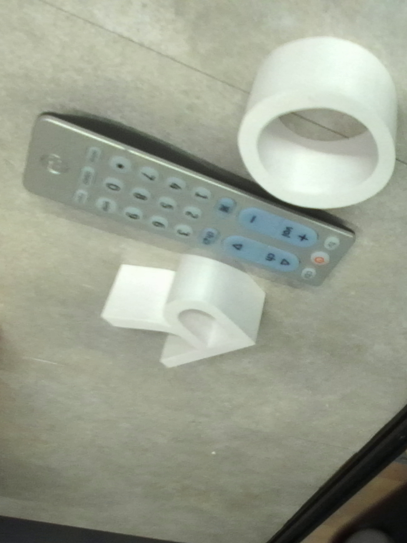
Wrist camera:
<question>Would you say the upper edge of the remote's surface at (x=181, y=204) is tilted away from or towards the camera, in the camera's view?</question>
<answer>Towards</answer>
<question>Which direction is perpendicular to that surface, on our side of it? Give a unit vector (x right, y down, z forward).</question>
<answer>x=-0.13, y=0.73, z=-0.67</answer>
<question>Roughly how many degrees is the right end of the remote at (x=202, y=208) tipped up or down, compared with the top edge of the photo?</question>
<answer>22° down</answer>
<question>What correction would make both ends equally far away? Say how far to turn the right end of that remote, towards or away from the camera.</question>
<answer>Turn it 8° towards the camera</answer>
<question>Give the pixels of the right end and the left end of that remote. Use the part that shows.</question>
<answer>(x=345, y=265) and (x=29, y=139)</answer>
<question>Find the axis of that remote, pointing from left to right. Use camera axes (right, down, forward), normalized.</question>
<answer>x=0.93, y=0.33, z=0.16</answer>
